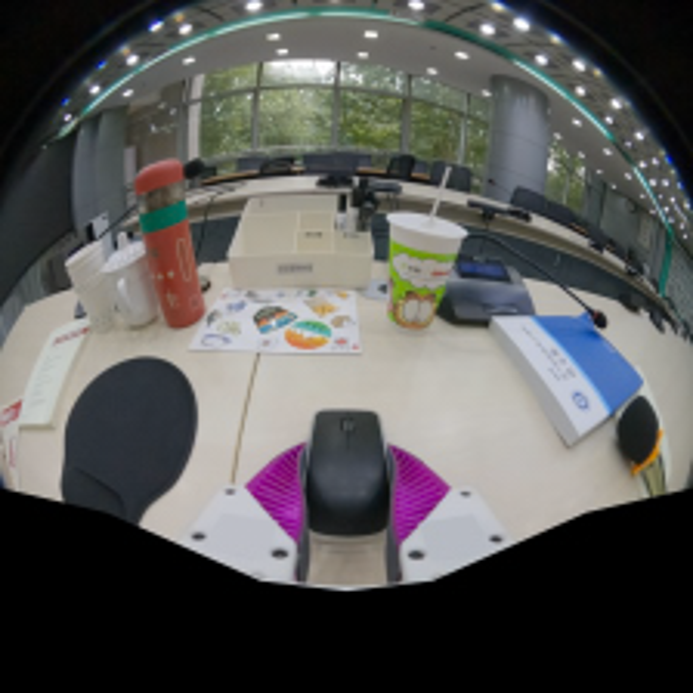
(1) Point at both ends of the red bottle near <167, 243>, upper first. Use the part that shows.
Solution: <159, 162> and <188, 325>
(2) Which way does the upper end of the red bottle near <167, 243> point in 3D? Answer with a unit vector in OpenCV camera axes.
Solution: (0.03, -0.78, -0.63)
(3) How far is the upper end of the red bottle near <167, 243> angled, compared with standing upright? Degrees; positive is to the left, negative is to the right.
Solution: 0
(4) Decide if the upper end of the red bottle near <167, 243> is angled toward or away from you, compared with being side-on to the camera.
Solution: Toward
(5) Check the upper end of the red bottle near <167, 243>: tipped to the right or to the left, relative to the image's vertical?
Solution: Left
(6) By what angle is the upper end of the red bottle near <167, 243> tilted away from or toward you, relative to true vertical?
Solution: Away by 3°
